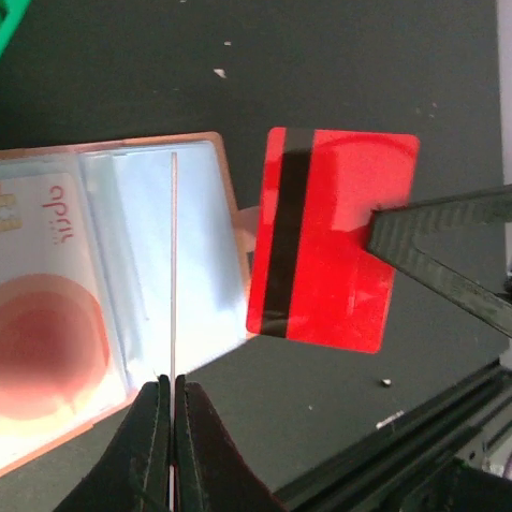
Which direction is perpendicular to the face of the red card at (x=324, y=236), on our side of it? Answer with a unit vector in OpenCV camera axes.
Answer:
x=-0.05, y=0.14, z=-0.99
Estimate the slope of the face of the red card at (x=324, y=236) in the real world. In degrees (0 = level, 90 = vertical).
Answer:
54 deg.
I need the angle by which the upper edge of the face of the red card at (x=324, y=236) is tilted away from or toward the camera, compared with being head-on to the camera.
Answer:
6 deg toward.
